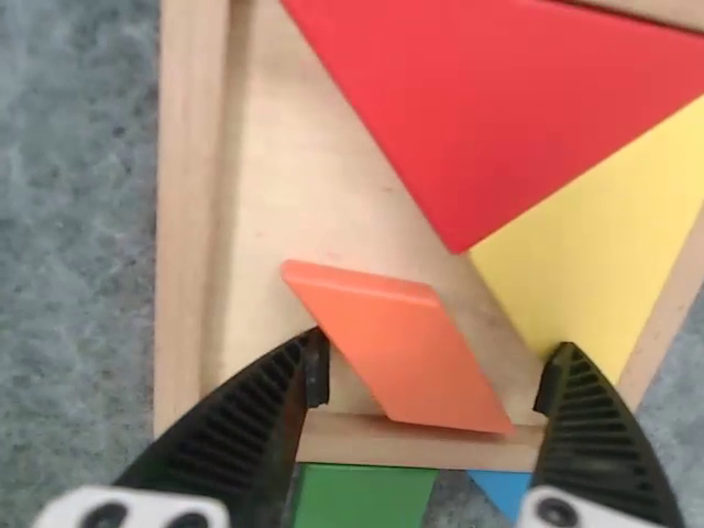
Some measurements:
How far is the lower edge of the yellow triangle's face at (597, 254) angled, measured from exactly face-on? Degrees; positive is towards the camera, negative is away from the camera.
-26

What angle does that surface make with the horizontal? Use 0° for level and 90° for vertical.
1°

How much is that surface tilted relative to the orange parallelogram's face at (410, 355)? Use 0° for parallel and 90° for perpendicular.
0°

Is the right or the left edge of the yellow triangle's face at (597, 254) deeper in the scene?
the right edge

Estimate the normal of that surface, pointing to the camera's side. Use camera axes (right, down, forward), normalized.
x=0.11, y=0.39, z=-0.91

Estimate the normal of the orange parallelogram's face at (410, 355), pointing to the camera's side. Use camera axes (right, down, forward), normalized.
x=0.10, y=0.40, z=-0.91

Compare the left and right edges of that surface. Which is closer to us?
the left edge

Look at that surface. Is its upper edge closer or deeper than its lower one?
closer

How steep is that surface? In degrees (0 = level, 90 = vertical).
0°

